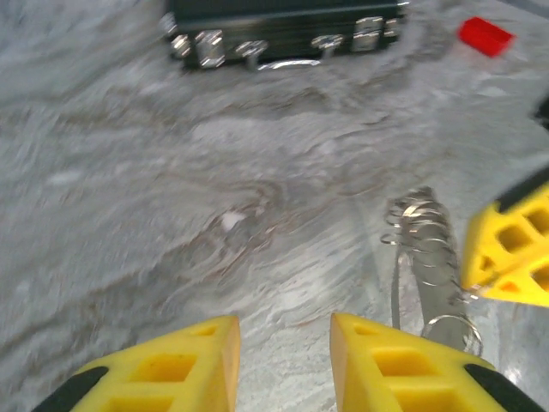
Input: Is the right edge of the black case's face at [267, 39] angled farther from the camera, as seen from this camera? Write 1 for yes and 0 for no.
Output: 1
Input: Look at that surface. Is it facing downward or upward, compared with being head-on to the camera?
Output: Down
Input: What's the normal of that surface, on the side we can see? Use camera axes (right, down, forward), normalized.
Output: (0.17, 0.79, -0.59)
